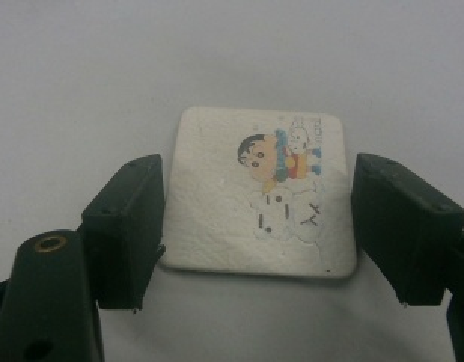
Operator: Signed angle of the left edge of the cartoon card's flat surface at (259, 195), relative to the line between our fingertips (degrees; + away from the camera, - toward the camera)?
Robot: 1
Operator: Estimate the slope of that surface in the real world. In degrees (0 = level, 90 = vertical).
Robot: 3°
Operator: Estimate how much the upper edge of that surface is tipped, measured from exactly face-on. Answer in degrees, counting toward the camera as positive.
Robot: -21
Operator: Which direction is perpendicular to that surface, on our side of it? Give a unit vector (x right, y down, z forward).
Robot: (-0.02, -0.40, -0.91)
